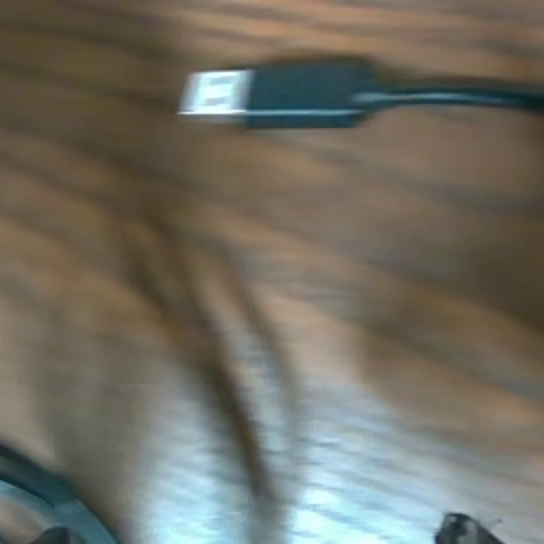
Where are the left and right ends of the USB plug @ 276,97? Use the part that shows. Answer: 180,100 and 374,94
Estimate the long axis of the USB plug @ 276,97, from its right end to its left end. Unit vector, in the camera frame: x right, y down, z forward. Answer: x=-0.93, y=-0.08, z=0.36
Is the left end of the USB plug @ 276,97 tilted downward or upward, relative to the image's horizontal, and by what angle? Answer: 2 deg down
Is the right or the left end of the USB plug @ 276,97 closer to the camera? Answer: right
